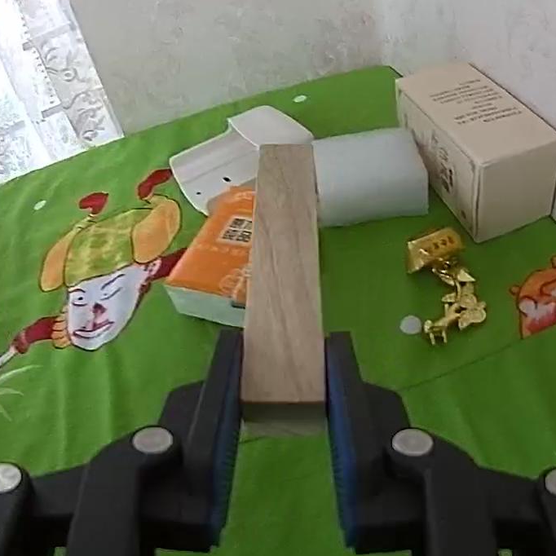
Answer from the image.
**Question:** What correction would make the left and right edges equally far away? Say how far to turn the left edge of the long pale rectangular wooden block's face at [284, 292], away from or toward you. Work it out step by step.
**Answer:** Normal (right, down, forward): x=-0.05, y=-0.63, z=-0.77
Result: turn it toward me by 3 degrees

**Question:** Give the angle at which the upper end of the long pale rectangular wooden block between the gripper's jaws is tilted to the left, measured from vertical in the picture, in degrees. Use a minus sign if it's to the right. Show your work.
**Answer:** Ends: upper [283, 144]; lower [284, 433]
Result: 0

